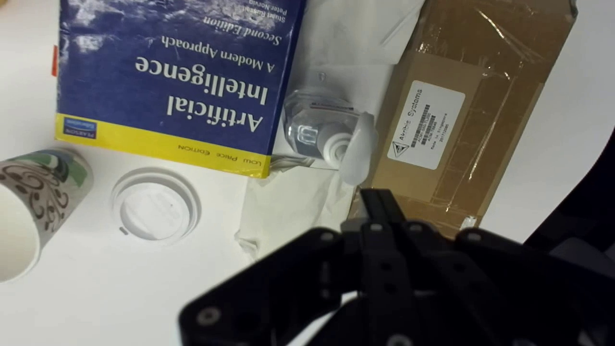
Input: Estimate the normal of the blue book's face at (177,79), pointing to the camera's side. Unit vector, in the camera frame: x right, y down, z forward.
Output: [0.15, 0.37, -0.92]
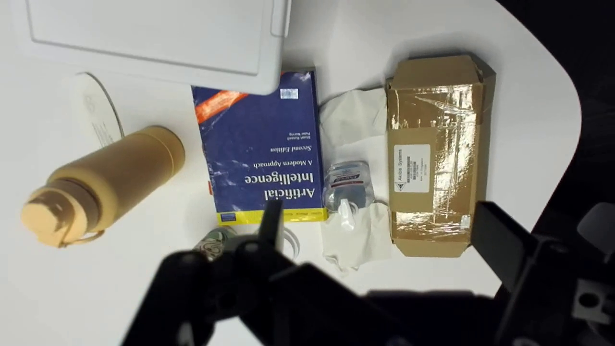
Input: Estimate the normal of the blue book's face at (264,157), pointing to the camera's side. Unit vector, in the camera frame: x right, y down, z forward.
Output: [-0.05, 0.35, -0.93]
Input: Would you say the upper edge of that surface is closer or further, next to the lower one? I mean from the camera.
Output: closer
